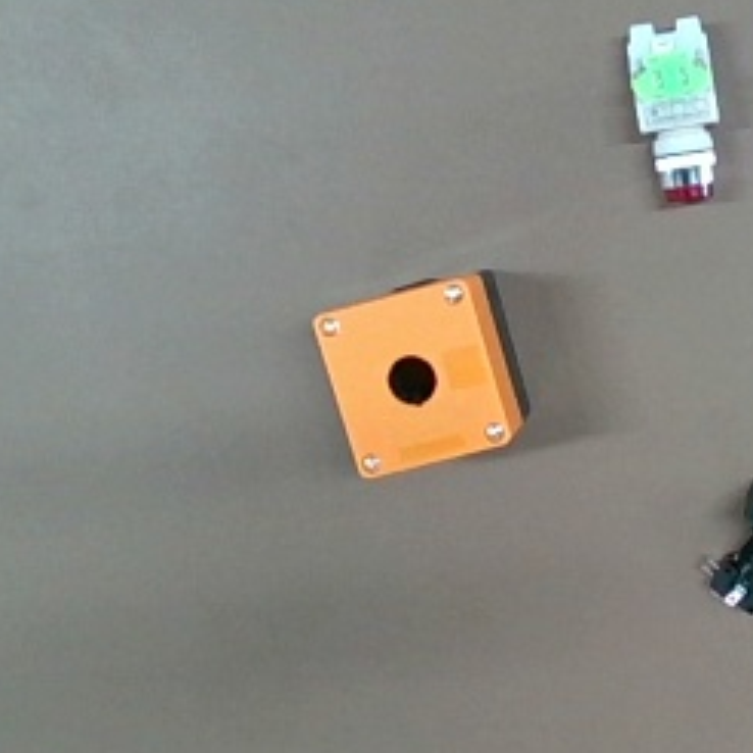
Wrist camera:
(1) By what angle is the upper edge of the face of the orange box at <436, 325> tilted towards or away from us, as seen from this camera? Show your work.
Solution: Normal (right, down, forward): x=-0.26, y=0.16, z=-0.95
Result: towards by 7 deg
